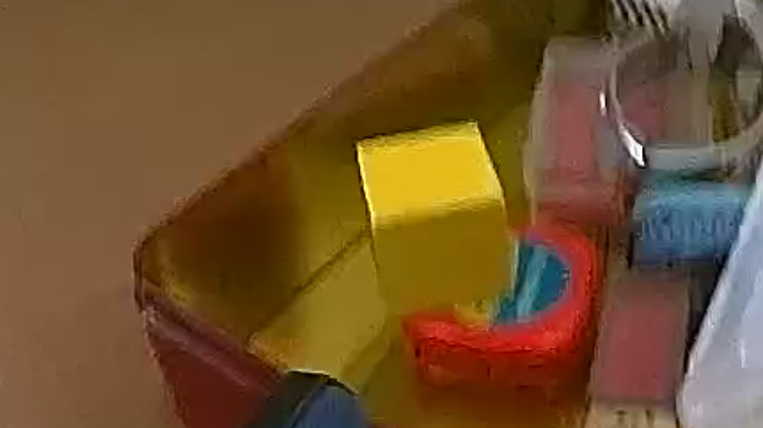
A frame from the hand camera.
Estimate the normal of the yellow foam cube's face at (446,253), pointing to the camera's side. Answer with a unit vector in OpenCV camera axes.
x=-0.09, y=0.57, z=-0.82
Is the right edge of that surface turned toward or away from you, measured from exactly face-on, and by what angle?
2° toward
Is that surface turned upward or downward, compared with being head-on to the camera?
down
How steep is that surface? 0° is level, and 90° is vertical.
86°
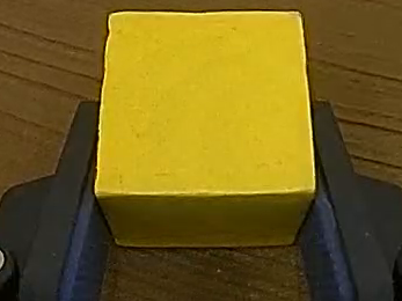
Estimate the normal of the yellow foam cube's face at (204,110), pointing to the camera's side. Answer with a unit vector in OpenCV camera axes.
x=0.00, y=-0.47, z=-0.88
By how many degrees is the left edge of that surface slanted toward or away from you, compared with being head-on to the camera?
0°
